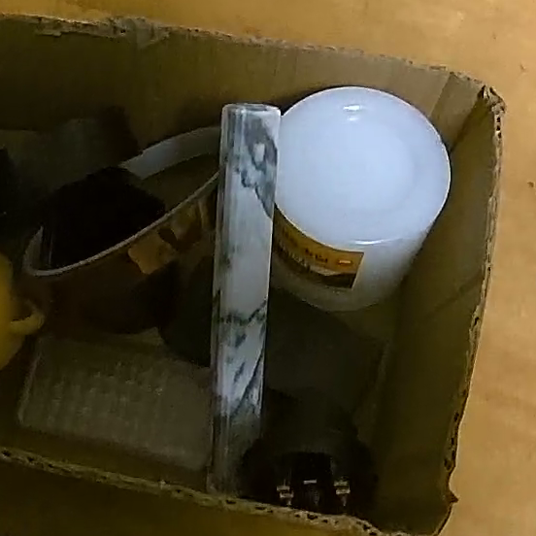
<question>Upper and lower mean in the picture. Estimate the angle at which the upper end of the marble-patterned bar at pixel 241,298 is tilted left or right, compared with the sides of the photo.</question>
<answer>3° right</answer>
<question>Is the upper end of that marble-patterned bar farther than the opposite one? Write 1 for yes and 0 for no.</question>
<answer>0</answer>
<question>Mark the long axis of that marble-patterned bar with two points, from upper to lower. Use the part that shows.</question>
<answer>251,103 and 232,494</answer>
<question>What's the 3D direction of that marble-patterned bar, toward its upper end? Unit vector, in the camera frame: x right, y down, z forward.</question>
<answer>(0.06, -0.97, -0.24)</answer>
